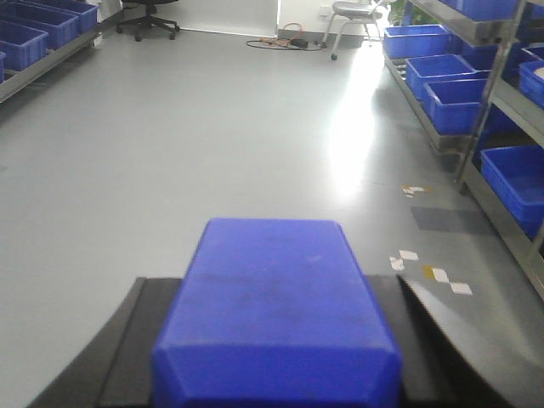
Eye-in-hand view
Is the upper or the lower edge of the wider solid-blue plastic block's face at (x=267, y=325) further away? The upper edge
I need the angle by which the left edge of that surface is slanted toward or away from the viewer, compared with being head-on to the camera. Toward the viewer by 1°
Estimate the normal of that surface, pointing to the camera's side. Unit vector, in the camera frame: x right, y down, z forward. x=0.01, y=-0.91, z=-0.41
